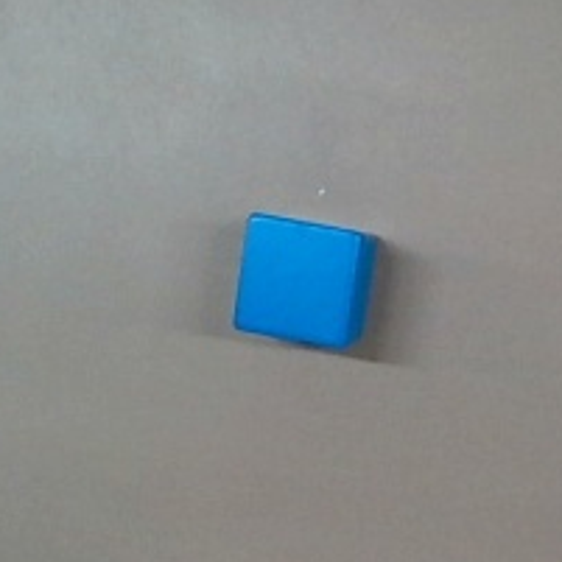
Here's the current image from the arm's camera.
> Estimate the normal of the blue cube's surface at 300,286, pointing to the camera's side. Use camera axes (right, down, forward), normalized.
[-0.23, 0.03, -0.97]
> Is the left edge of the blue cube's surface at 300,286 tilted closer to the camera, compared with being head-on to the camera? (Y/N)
N
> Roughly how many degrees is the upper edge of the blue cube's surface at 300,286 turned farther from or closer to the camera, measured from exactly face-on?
2° closer to the camera.
